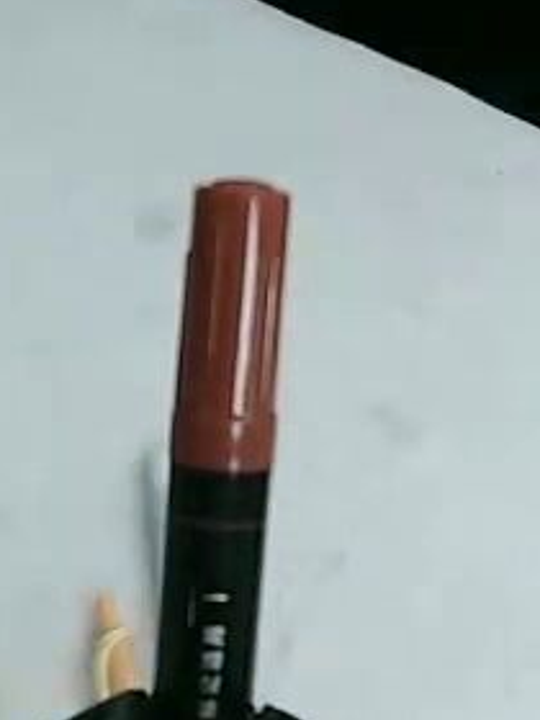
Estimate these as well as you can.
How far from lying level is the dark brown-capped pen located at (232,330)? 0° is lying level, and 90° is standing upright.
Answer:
21°.
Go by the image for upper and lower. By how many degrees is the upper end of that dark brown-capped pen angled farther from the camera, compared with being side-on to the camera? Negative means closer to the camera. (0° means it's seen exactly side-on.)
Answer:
7
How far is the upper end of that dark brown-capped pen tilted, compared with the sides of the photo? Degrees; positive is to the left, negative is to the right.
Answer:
-5
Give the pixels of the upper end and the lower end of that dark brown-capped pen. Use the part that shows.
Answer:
(246,182) and (219,470)
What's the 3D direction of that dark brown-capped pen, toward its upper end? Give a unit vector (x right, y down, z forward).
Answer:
x=0.10, y=-0.99, z=0.09
